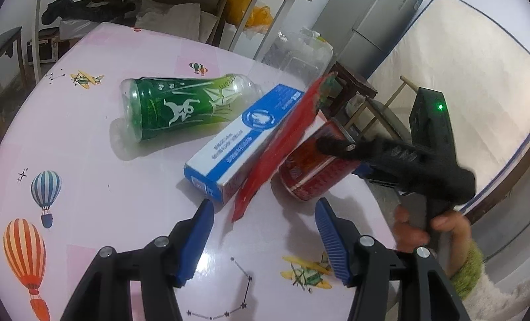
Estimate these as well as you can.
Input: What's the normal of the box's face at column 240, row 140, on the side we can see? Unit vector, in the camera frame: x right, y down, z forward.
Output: [0.10, -0.65, -0.76]
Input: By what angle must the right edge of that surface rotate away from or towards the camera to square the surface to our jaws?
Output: turn it towards the camera by 5°
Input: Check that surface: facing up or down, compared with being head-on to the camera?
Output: up
